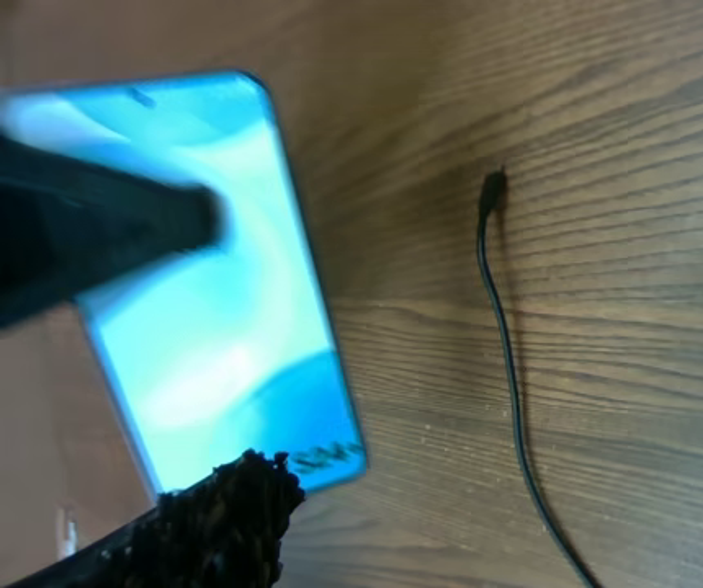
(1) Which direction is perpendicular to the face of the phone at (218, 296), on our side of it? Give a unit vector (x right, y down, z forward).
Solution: x=-0.01, y=0.27, z=-0.96
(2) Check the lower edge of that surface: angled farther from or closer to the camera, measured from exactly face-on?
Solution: farther from the camera
